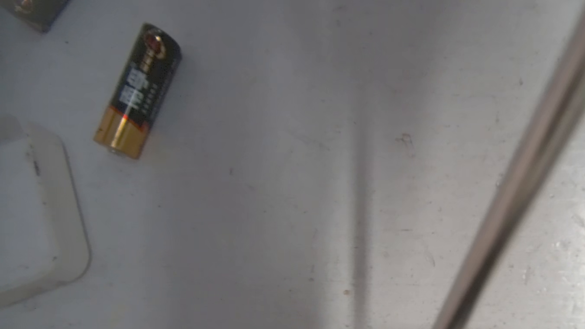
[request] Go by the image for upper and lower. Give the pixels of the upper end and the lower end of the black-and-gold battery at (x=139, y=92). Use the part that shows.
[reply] (x=165, y=32) and (x=114, y=151)
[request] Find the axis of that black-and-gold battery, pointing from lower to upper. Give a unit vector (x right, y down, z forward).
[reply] x=0.41, y=-0.89, z=0.19
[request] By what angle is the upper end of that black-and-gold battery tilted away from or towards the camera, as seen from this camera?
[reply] Away by 10°.
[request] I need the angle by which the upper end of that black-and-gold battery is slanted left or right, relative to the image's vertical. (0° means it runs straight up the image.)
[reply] Right by 23°.
